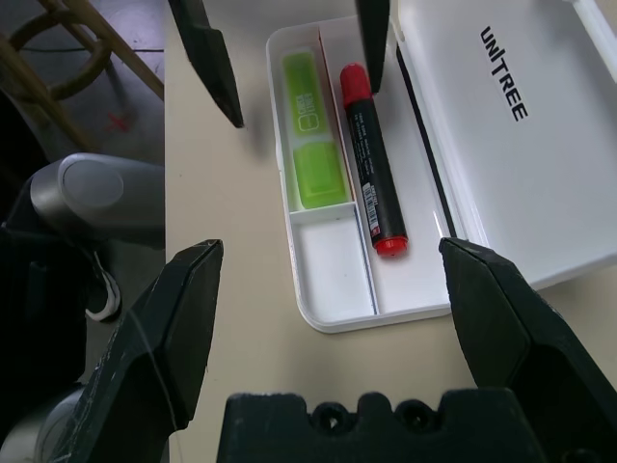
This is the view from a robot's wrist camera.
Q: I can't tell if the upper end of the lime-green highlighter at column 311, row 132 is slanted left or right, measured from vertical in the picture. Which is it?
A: Left.
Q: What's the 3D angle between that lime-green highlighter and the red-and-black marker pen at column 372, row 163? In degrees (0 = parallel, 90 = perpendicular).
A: 2 degrees.
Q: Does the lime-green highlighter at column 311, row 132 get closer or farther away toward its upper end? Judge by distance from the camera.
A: Farther away.
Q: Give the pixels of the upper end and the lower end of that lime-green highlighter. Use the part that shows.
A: column 296, row 52 and column 325, row 205
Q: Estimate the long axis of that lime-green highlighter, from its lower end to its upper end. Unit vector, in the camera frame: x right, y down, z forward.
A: (-0.16, -0.92, 0.36)
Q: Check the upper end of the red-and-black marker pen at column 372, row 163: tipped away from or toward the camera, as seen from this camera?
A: Away.
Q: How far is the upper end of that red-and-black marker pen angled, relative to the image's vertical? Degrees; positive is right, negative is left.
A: -12
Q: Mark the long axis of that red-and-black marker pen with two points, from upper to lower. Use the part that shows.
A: column 350, row 64 and column 392, row 256
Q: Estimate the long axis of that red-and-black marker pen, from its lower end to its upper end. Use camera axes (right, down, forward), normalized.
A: (-0.12, -0.92, 0.37)
